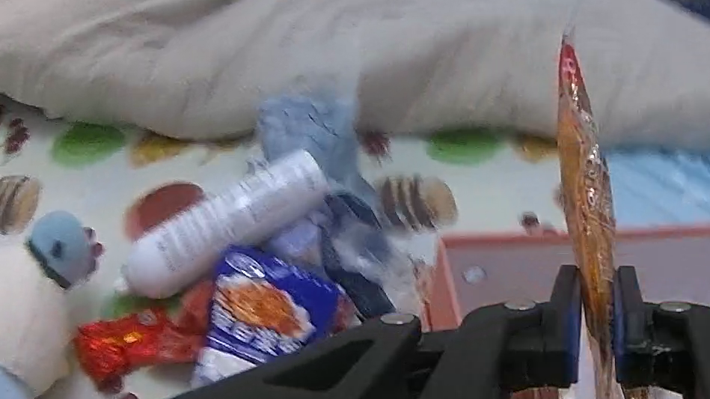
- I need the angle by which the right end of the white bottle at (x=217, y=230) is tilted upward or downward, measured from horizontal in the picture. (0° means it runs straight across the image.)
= 30 deg upward
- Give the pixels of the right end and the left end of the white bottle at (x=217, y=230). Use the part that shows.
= (x=323, y=172) and (x=117, y=289)
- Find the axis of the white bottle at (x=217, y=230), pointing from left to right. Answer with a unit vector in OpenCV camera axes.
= (0.84, -0.45, 0.30)
